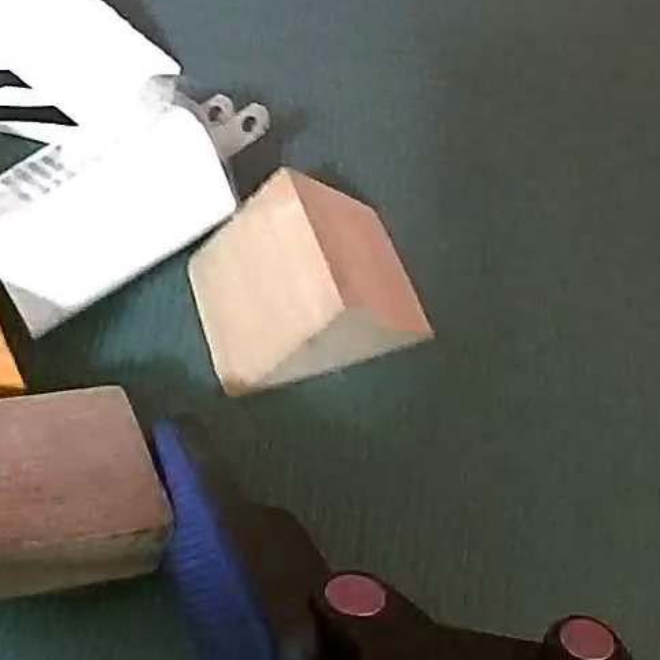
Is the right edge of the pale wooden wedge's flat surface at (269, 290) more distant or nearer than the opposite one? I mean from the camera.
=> nearer
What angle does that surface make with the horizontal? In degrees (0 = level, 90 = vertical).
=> 44 degrees
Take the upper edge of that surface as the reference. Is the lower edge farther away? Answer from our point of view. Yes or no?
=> no
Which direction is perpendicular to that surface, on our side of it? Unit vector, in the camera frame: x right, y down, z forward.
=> x=-0.57, y=-0.14, z=-0.81
